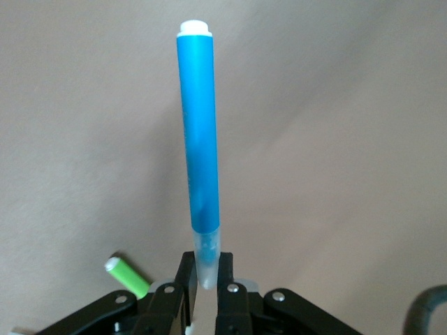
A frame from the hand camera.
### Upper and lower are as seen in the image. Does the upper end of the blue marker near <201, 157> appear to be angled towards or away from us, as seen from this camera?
Towards

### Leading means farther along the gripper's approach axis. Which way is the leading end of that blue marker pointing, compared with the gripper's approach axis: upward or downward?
Down

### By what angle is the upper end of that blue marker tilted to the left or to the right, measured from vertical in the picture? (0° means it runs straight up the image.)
Left by 4 degrees

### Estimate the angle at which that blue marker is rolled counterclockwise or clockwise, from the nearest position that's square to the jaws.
CCW by 2 degrees

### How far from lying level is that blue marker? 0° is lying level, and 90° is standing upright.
4 degrees

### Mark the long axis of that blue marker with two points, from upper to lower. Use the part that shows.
<191, 20> and <211, 288>

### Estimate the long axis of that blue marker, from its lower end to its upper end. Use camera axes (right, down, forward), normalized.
[-0.04, -0.92, -0.38]

